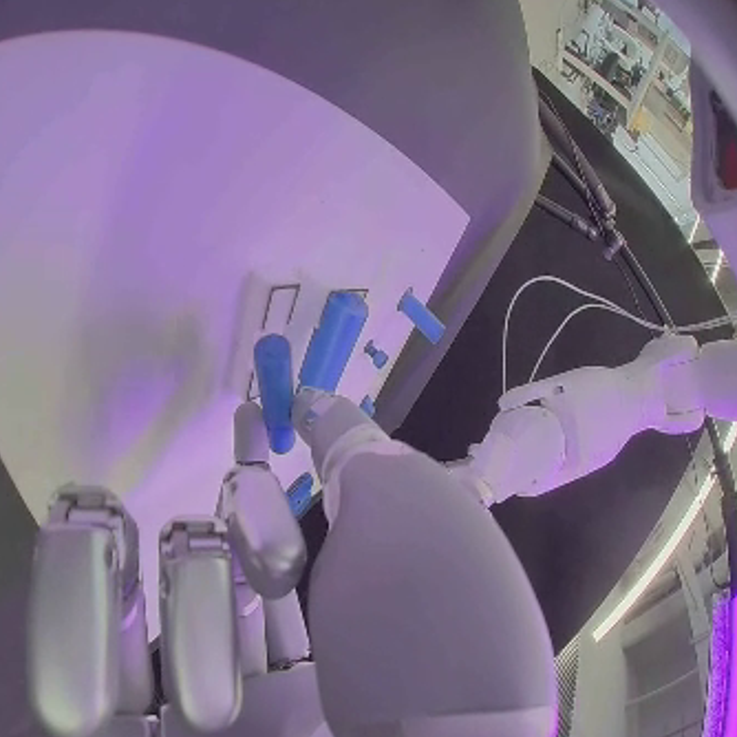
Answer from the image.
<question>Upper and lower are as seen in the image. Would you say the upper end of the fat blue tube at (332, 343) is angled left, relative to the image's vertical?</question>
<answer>no</answer>
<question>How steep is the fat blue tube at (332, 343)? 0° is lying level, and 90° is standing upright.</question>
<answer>4°</answer>
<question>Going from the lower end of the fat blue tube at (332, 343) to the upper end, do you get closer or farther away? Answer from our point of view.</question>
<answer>closer</answer>
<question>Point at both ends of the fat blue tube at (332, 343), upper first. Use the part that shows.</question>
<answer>(359, 295) and (306, 391)</answer>
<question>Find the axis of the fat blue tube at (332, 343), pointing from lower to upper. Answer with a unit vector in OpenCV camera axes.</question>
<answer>[0.58, -0.75, -0.31]</answer>
